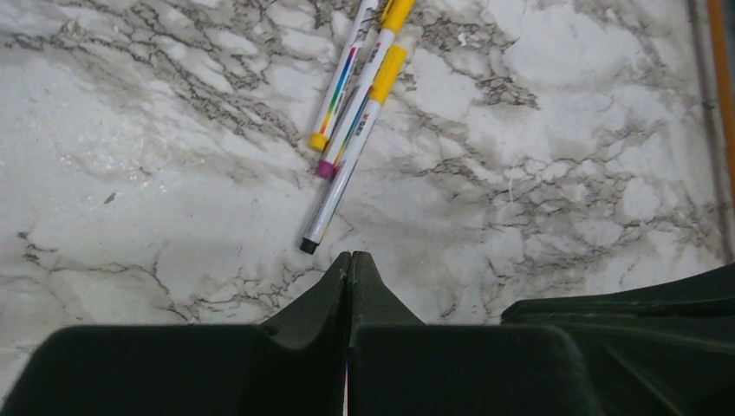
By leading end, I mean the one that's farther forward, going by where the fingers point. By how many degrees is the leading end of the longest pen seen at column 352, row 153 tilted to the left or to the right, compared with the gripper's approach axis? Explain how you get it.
Ends: upper column 400, row 46; lower column 308, row 253
Axis, lower to upper (right, down, forward): (0.39, -0.91, 0.15)
Fingers: (0.00, -0.76, 0.65)
Result: 27° to the right
